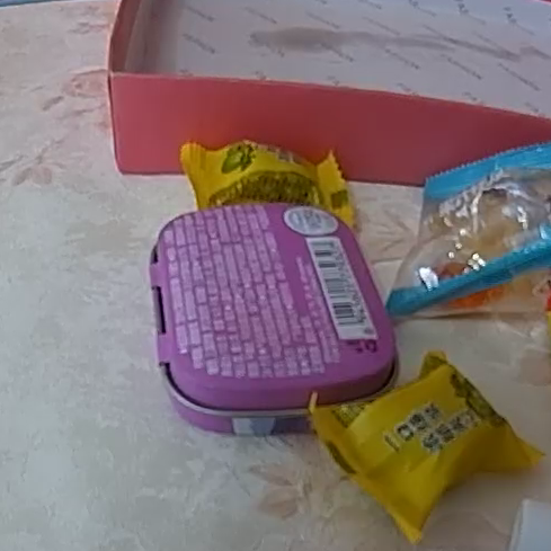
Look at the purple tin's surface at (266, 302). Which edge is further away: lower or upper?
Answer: Upper
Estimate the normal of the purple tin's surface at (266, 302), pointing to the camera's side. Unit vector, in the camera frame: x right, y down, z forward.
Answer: x=0.08, y=-0.72, z=-0.69
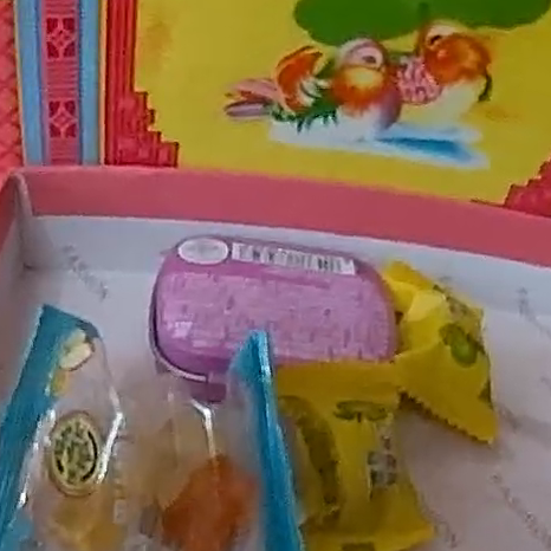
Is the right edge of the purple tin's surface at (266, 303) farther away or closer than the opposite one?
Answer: Farther away
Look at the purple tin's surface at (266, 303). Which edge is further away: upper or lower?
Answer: Upper
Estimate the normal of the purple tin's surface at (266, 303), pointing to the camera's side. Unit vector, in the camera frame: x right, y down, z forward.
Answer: x=0.17, y=-0.79, z=-0.59
